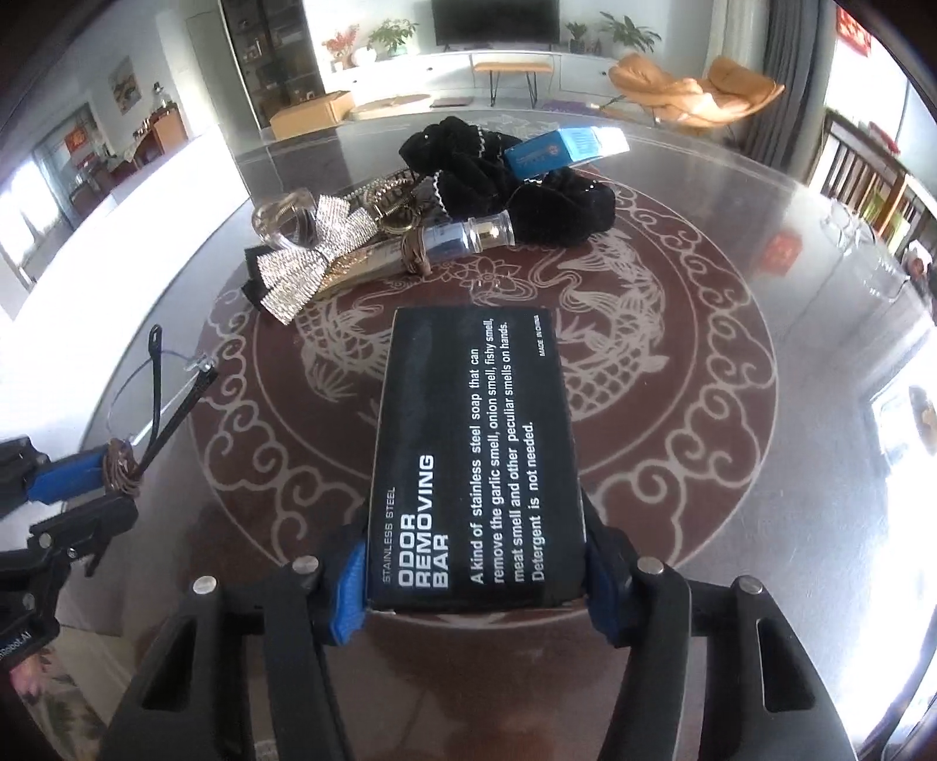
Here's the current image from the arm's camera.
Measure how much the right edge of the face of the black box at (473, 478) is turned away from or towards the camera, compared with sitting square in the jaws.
0 deg.

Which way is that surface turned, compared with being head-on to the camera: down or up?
Up.

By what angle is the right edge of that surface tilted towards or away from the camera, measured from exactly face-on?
Away from the camera by 1 deg.

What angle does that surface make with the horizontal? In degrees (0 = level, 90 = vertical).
6 deg.

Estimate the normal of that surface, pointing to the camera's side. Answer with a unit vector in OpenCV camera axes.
[0.00, -0.56, -0.83]

